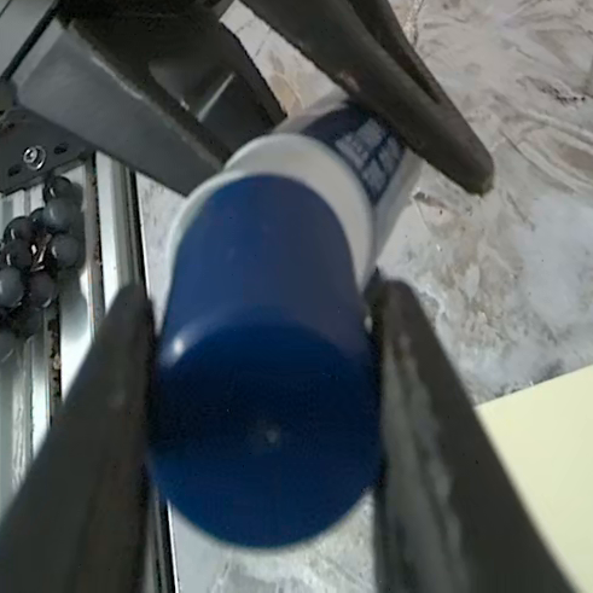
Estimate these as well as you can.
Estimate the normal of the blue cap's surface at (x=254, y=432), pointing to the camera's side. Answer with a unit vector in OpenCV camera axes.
(0.00, 0.51, -0.86)
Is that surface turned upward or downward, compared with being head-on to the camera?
down
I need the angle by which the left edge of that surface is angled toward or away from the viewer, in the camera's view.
away by 3 deg
